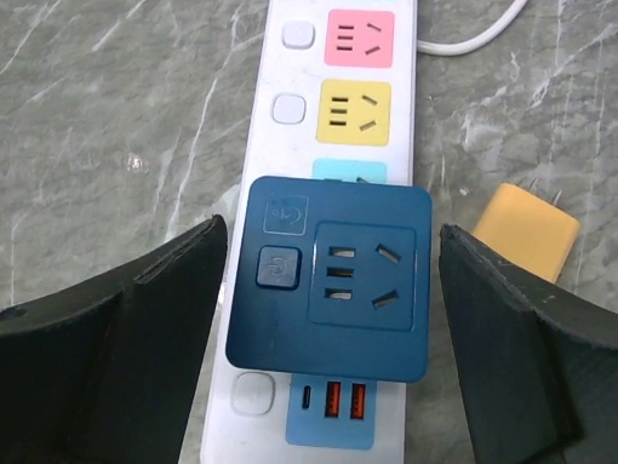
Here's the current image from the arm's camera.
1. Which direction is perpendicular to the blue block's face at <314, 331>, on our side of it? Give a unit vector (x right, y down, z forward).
[-0.09, -0.21, -0.97]
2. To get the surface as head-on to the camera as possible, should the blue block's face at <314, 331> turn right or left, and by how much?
Turn it 5 deg right
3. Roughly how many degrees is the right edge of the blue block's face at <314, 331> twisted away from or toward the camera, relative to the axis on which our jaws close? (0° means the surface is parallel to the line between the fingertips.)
0 deg
